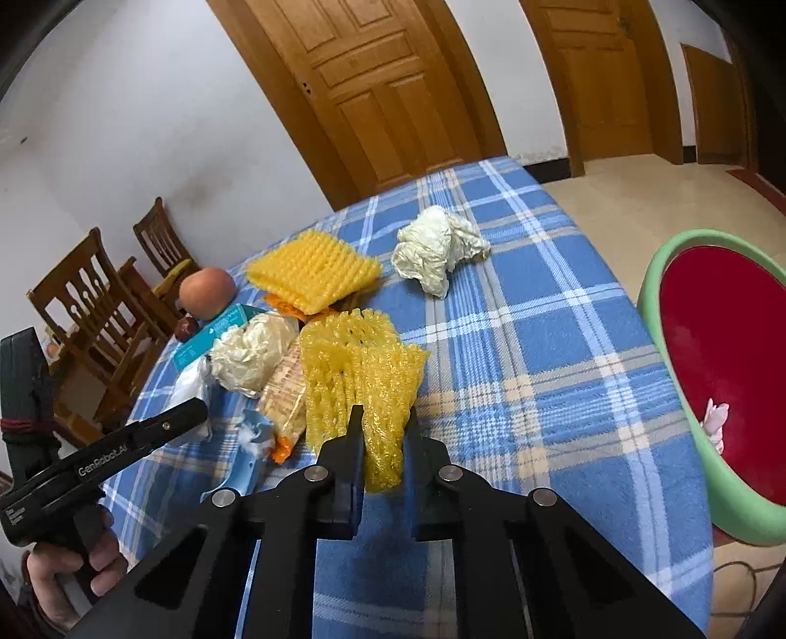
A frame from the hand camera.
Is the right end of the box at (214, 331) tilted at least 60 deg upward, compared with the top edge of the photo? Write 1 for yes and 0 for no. 0
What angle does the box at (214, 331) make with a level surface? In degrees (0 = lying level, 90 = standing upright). 0 deg
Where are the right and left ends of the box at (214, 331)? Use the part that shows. (256, 299) and (174, 364)
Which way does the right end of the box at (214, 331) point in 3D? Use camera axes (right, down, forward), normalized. x=0.86, y=-0.51, z=0.00
